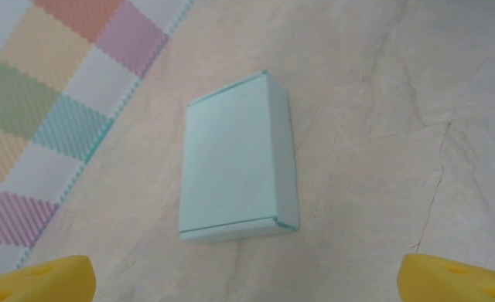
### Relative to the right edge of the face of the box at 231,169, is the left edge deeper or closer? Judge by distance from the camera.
Deeper

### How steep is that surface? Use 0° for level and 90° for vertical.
1 degree

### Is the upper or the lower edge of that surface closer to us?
Lower

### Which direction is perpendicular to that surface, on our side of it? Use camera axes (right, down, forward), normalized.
x=-0.50, y=-0.36, z=-0.79

